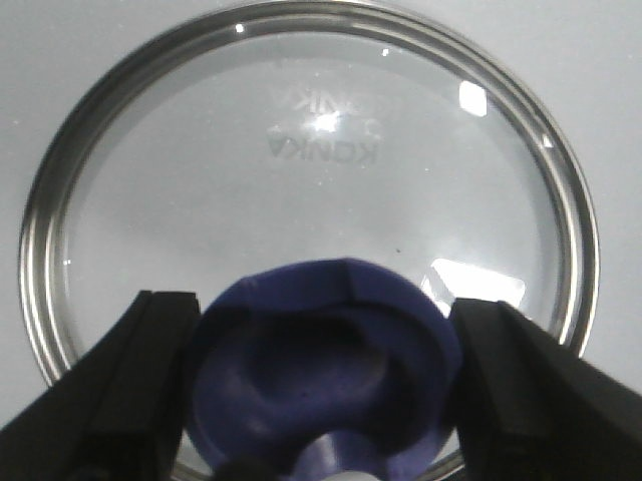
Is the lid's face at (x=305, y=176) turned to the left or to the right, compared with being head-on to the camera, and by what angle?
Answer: 0 degrees.
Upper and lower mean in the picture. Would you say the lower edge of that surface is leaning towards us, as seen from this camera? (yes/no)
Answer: No.
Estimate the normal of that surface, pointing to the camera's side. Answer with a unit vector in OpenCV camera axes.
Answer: [0.03, 0.27, -0.96]
